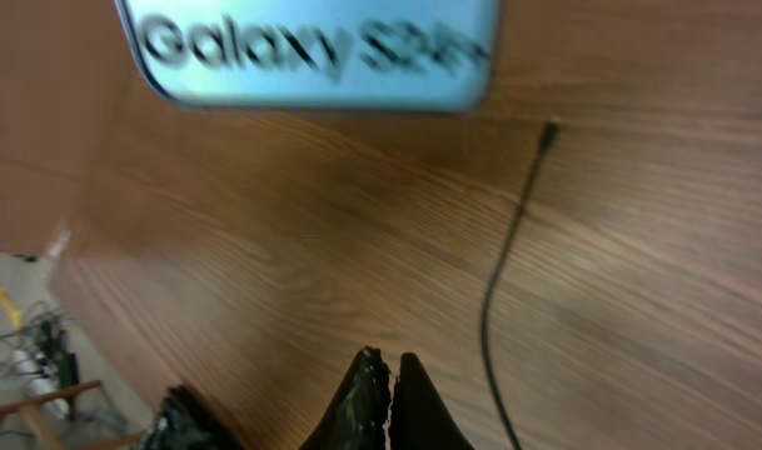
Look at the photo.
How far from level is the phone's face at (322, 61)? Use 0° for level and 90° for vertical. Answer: 50 degrees.
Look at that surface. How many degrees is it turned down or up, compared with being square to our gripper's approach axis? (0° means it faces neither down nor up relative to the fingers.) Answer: 5 degrees down.
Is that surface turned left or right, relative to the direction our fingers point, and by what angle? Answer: 4 degrees right.
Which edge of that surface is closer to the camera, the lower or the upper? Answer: Upper.
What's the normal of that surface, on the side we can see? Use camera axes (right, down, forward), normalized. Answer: [0.03, 0.50, -0.87]
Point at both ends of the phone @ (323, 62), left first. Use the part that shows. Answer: (130, 63) and (494, 62)
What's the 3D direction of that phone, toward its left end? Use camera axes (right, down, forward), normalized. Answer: [-1.00, 0.03, -0.03]
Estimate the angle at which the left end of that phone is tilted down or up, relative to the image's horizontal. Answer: 0 degrees.
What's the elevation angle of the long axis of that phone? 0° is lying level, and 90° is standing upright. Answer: 30 degrees.
